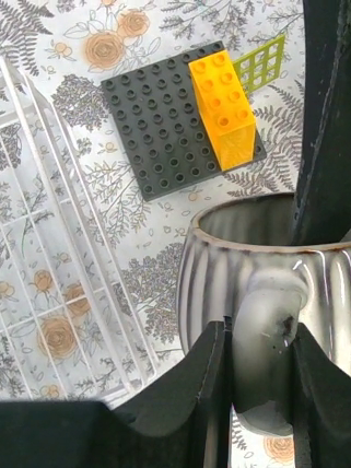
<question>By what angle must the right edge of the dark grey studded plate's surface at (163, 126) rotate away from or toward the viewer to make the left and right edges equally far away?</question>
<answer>turn it away from the viewer by 11 degrees</answer>
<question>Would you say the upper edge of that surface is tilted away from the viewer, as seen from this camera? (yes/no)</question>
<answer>yes</answer>
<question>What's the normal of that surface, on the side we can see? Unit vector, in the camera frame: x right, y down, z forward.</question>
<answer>(-0.17, -0.16, -0.97)</answer>
